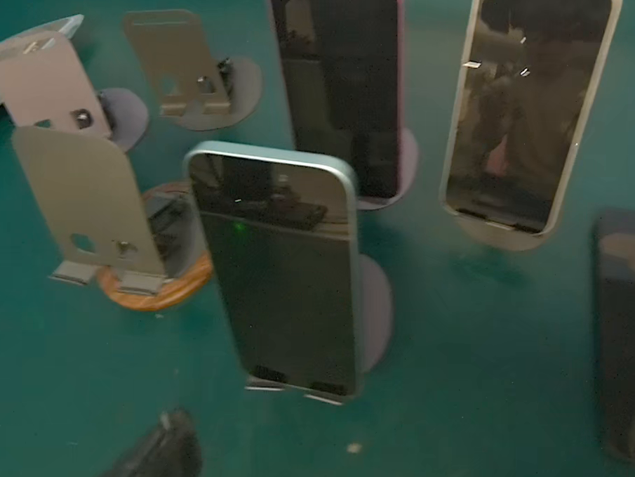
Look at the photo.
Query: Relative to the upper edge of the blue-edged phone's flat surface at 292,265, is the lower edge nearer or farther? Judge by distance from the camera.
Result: Farther.
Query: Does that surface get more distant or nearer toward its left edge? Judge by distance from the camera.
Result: More distant.
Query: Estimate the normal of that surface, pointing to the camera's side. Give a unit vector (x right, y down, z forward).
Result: [-0.31, 0.66, -0.68]
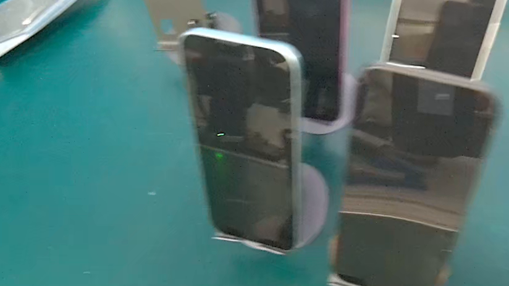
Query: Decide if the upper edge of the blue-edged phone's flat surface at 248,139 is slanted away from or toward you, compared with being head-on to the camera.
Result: Toward.
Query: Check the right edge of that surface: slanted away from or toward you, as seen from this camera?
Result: Toward.
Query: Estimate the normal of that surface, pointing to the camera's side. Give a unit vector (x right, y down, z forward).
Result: [-0.42, 0.52, -0.75]
